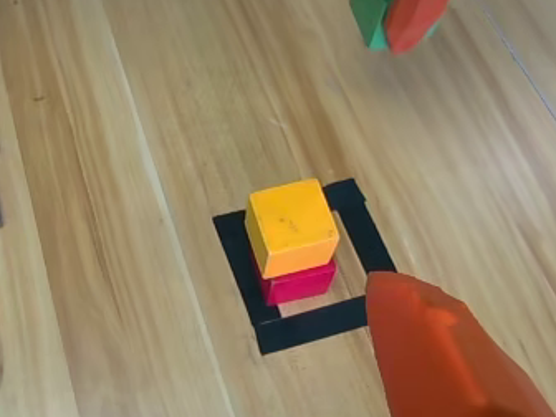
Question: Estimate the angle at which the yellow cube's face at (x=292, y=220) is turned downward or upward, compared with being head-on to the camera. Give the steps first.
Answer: Normal (right, down, forward): (0.09, -0.45, -0.89)
Result: upward by 26 deg

